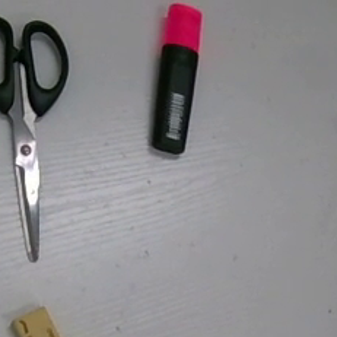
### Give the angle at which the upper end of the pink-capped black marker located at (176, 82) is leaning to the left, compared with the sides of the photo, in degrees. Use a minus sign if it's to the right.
-8

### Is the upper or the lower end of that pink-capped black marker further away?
Upper

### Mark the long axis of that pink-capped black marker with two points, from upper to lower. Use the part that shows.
(187, 4) and (166, 153)

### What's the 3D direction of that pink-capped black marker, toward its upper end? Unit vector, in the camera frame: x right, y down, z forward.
(0.14, -0.92, 0.38)

